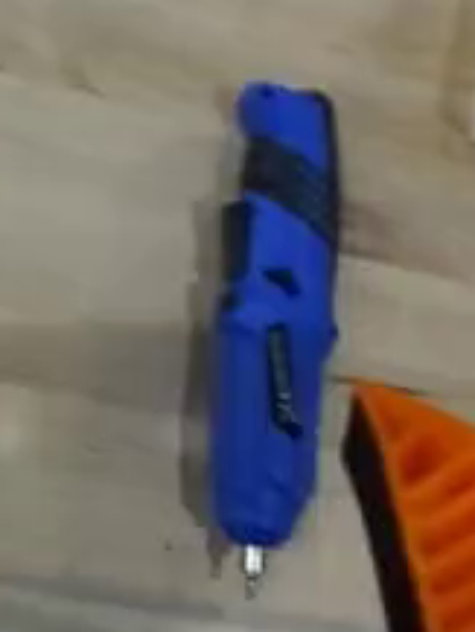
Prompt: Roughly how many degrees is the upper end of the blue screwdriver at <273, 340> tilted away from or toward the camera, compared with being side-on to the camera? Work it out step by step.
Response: Ends: upper <299, 84>; lower <247, 595>
Axis, lower to upper (right, down, forward): x=0.10, y=-0.99, z=0.13
Result: Away by 7 degrees.

